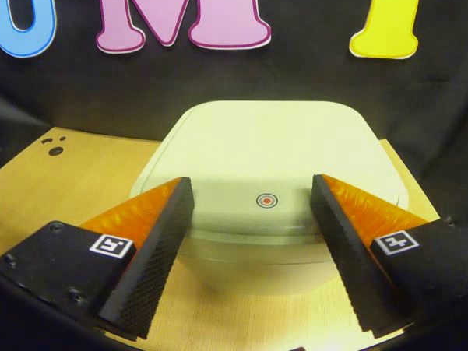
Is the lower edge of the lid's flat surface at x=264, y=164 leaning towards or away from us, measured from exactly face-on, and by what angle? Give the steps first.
Normal (right, down, forward): [-0.03, -0.67, -0.74]
Result: Towards us by 45 degrees.
